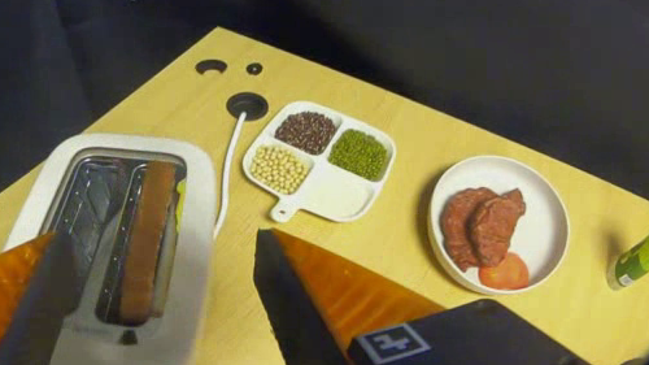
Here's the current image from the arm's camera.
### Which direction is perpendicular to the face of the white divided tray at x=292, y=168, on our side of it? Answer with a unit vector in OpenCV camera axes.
[0.22, -0.55, -0.81]

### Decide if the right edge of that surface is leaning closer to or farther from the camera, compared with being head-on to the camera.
Farther

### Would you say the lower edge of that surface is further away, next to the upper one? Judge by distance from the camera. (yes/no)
No

